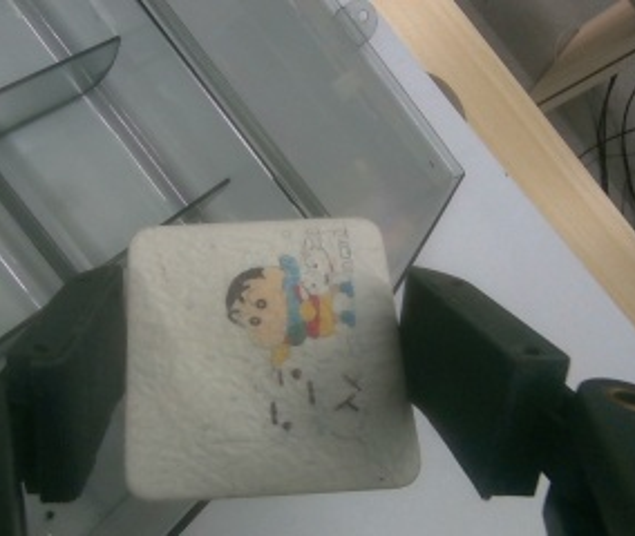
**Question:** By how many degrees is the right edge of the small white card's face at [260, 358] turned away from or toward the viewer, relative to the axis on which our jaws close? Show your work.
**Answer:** Normal (right, down, forward): x=0.19, y=-0.30, z=-0.93
Line between the fingertips: x=0.98, y=0.01, z=0.20
Result: 0°

